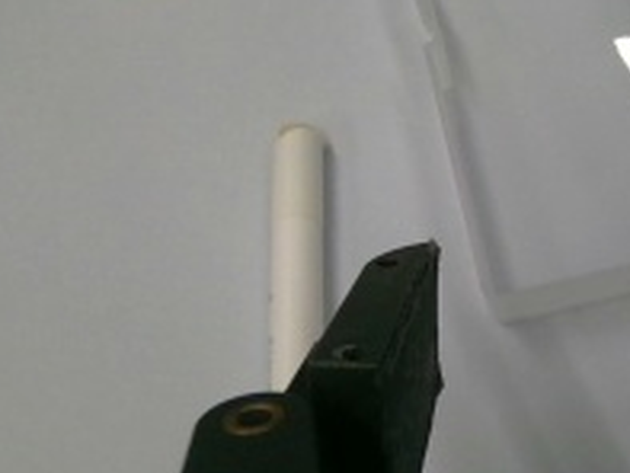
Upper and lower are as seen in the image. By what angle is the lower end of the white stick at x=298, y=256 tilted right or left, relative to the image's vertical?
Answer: left by 1 degree
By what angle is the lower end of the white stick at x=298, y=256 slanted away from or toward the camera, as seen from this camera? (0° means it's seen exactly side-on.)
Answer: toward the camera by 23 degrees
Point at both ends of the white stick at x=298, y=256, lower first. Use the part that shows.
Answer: x=295, y=388 and x=300, y=125
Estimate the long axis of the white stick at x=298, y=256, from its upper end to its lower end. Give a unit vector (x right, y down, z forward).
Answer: x=-0.01, y=0.92, z=-0.40
